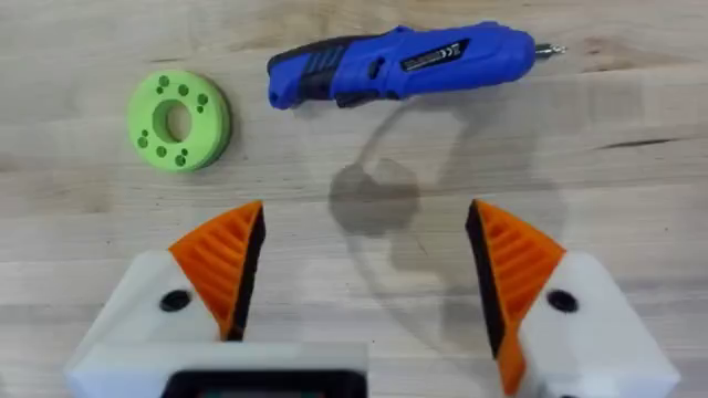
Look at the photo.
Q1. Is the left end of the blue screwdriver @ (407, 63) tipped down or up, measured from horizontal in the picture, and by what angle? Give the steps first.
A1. Ends: left (265, 78); right (564, 47)
Result: 6 deg down

